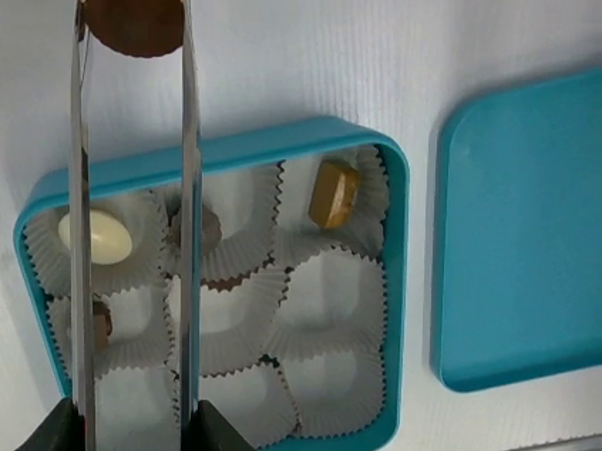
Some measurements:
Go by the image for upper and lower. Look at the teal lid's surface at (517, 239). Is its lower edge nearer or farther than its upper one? Farther.
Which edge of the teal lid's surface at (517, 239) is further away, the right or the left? Right.
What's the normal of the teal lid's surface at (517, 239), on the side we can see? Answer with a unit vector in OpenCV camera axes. [0.30, 0.29, -0.91]
